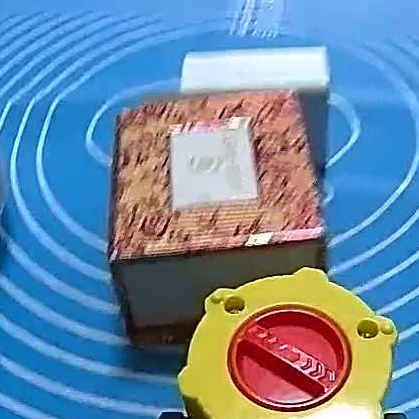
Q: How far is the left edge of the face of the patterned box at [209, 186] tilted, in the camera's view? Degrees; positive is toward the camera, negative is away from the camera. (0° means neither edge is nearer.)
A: -9
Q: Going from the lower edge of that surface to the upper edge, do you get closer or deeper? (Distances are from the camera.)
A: Deeper
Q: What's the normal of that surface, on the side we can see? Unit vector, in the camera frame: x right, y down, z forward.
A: x=-0.11, y=-0.67, z=-0.73
